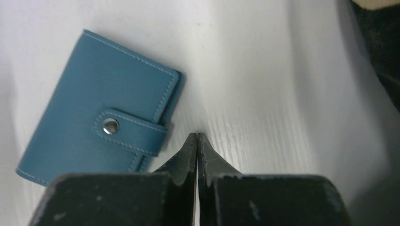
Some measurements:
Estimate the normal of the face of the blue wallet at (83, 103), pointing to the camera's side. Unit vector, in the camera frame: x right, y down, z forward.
(0.02, -0.01, -1.00)

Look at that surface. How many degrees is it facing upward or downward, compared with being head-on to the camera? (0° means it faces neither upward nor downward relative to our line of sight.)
up by 4 degrees

